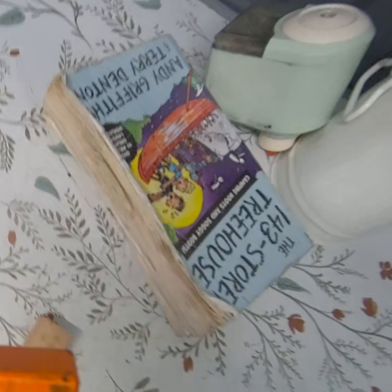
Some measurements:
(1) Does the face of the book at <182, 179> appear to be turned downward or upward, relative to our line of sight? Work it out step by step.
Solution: Normal (right, down, forward): [0.62, -0.47, -0.62]
Result: Upward
